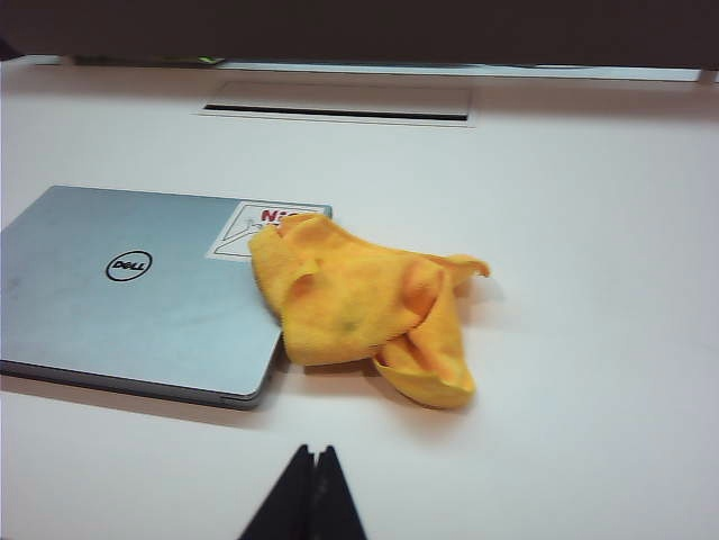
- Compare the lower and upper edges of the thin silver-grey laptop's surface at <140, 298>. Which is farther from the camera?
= Upper
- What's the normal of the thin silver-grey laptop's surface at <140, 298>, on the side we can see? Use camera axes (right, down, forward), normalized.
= (-0.07, -0.73, -0.68)
